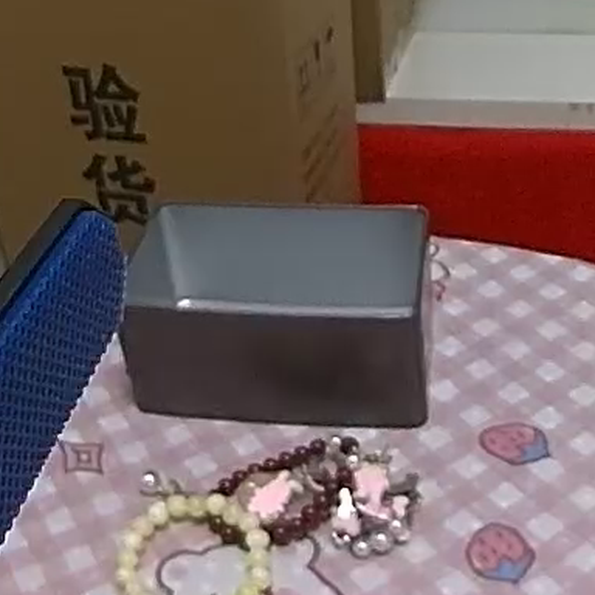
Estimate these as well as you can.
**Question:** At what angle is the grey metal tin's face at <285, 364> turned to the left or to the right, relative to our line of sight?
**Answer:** To the left by 12°.

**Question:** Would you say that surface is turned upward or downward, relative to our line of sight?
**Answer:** Downward.

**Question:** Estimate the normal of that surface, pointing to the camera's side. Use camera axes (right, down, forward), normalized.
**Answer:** x=-0.16, y=0.59, z=-0.79

